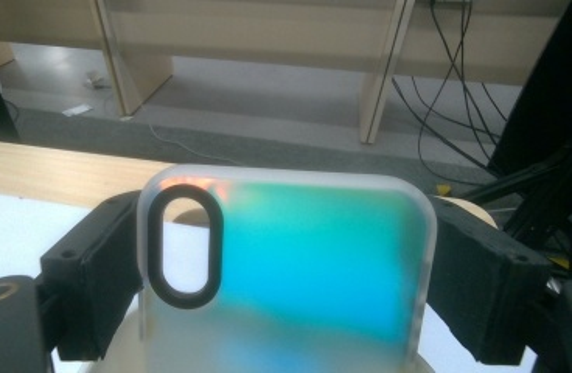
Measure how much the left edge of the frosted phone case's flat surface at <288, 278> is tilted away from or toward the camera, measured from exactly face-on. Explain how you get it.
Normal (right, down, forward): x=0.07, y=0.29, z=-0.96
Result: Toward by 5°.
